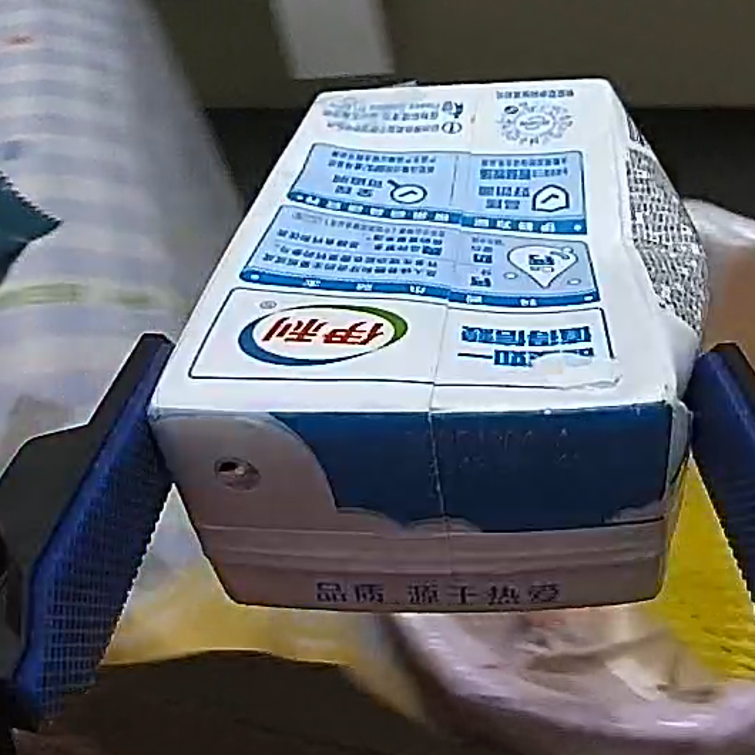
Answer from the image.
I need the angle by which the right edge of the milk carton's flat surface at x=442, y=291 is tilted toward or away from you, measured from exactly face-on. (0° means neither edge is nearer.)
3 degrees toward
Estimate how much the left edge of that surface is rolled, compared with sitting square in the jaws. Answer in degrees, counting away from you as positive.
2
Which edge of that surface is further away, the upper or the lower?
upper
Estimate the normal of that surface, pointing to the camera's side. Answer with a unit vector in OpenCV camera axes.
x=-0.06, y=-0.77, z=-0.63
